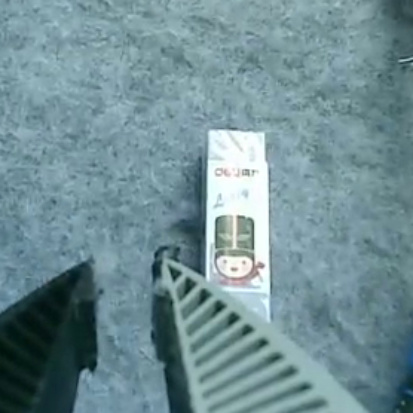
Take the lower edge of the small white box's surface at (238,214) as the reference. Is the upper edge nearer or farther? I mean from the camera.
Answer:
farther
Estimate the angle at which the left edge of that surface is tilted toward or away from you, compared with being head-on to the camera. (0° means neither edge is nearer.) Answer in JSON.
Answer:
{"direction": "toward", "degrees": 8}
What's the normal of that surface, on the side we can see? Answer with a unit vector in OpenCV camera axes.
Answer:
[0.09, -0.30, -0.95]
